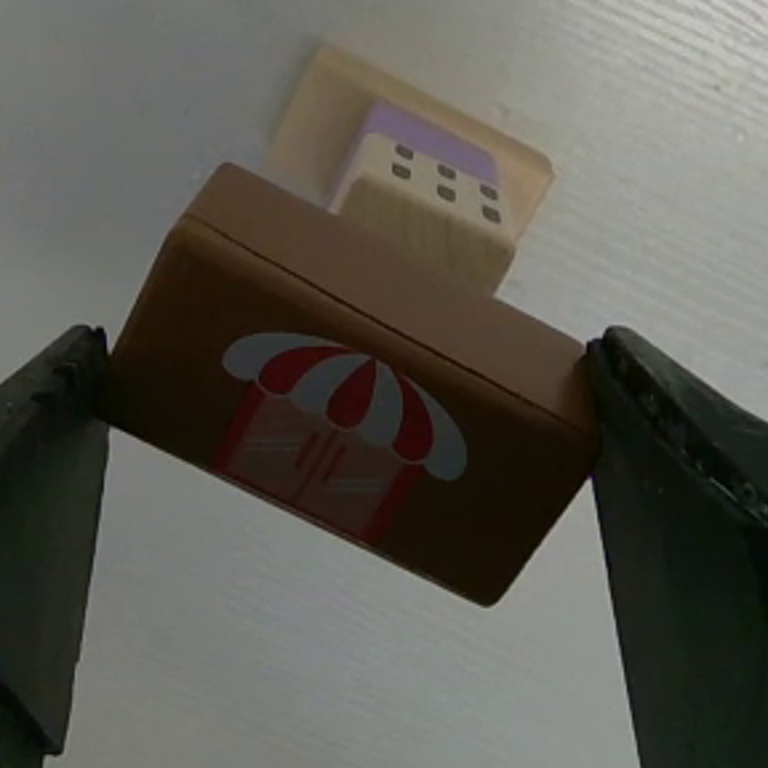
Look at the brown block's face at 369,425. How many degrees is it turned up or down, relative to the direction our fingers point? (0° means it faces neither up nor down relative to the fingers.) 30° up
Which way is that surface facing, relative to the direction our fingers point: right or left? left
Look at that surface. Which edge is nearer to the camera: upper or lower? the upper edge
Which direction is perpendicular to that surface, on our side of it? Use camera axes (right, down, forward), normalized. x=-0.10, y=0.47, z=-0.87
